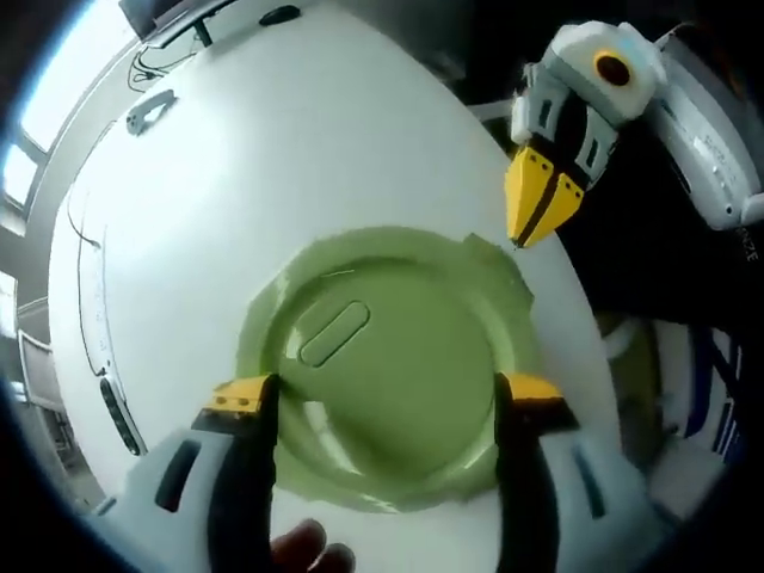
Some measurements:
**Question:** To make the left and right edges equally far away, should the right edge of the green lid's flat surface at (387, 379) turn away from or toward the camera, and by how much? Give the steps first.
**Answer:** Normal (right, down, forward): (-0.02, -0.16, -0.99)
Result: 0 degrees.

